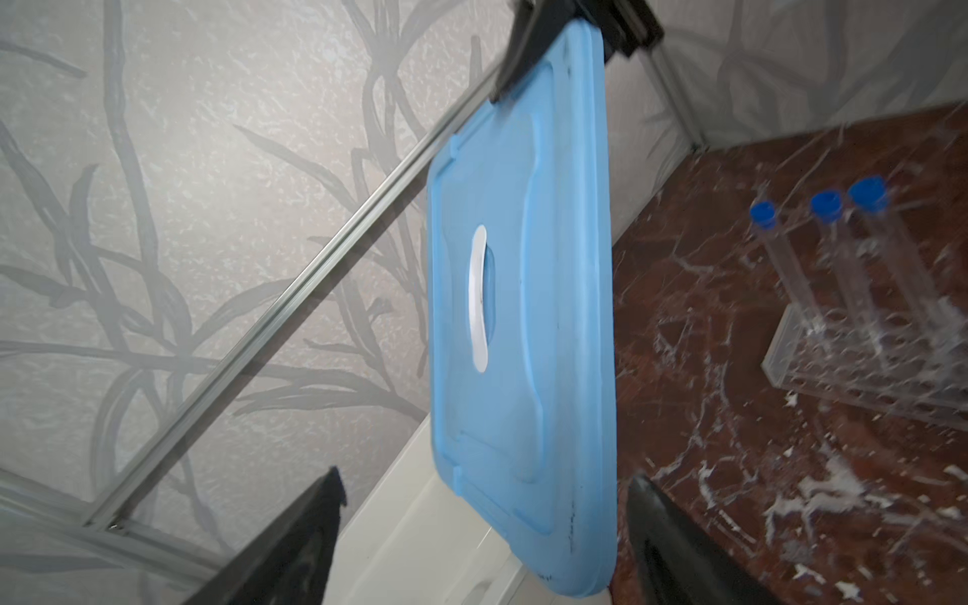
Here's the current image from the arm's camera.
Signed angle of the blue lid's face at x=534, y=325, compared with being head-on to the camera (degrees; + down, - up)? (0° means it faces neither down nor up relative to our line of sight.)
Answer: -1
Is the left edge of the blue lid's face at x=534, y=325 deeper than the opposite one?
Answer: yes
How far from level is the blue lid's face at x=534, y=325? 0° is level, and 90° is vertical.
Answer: 37°
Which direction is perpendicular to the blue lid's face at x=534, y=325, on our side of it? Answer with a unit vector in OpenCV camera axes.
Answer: [-0.89, -0.04, -0.46]
